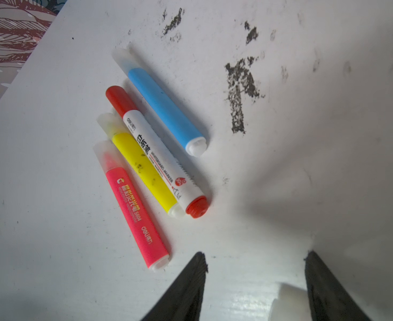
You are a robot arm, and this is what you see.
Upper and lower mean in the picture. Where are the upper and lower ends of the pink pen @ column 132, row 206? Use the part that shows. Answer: column 101, row 141 and column 161, row 268
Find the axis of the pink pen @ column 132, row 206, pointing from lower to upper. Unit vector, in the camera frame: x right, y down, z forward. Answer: (-0.50, -0.70, 0.51)
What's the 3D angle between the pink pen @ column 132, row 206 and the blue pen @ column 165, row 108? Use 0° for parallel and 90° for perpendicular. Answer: 4°
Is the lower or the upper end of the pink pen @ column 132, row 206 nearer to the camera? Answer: lower
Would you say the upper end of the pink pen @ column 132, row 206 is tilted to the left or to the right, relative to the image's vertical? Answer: left
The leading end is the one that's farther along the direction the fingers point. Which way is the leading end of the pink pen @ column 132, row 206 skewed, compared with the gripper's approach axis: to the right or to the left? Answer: left
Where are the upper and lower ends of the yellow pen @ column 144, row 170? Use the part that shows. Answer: column 103, row 113 and column 179, row 219
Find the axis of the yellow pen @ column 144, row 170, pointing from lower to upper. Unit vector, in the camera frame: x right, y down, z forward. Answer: (-0.55, -0.59, 0.59)
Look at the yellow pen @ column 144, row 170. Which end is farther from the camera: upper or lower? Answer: upper
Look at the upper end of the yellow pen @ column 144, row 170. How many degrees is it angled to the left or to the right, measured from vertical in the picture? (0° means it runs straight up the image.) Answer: left by 36°
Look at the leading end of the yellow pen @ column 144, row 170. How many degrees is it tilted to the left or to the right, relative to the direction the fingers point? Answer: left by 49°
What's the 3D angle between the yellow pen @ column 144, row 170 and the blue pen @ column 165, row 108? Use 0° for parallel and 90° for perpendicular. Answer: 5°
